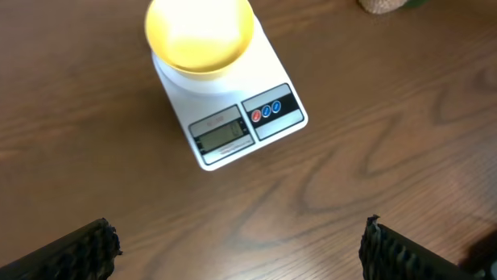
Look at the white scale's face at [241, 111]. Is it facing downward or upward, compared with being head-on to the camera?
upward
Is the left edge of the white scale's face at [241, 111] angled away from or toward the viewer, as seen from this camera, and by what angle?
7° toward the viewer
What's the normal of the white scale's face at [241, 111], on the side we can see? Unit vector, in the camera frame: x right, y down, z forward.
[0.14, -0.14, -0.98]
